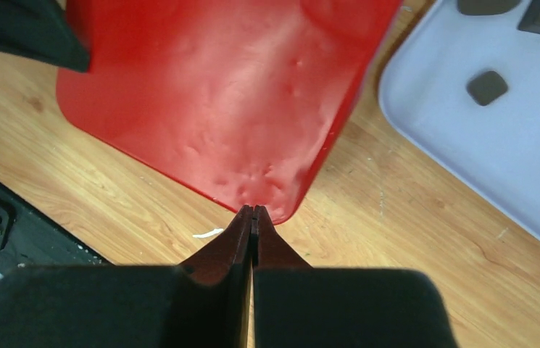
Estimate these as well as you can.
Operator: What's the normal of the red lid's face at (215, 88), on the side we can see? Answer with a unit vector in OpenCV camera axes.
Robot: (-0.23, 0.25, -0.94)
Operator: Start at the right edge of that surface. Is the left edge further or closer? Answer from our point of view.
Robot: further
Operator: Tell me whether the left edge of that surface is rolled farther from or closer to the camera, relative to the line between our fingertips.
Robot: farther
